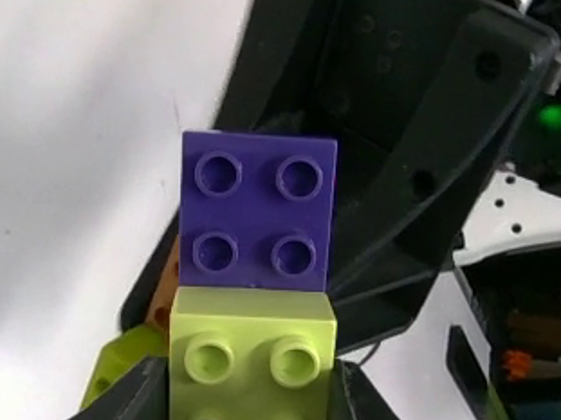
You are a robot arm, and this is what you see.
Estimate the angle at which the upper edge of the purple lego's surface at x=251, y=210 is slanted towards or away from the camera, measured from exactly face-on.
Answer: towards the camera by 3°
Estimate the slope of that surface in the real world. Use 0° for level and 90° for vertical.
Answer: 59°
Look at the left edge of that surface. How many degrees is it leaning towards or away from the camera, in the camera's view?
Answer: towards the camera by 1°
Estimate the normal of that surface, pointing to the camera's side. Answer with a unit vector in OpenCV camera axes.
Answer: x=0.06, y=0.06, z=-1.00
